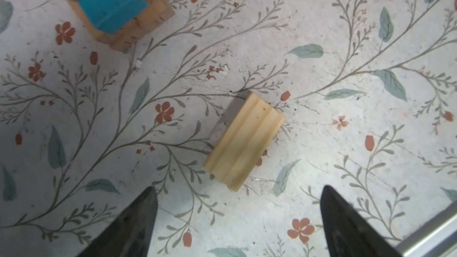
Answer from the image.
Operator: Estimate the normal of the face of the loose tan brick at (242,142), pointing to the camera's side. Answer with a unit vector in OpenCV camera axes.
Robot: x=-0.06, y=0.20, z=-0.98
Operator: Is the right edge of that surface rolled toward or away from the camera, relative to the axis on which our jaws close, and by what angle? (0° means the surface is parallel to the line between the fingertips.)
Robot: toward the camera by 2 deg
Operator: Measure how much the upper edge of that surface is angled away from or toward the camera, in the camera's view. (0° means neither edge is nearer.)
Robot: toward the camera by 15 deg
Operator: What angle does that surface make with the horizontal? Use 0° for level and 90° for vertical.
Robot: 0 deg
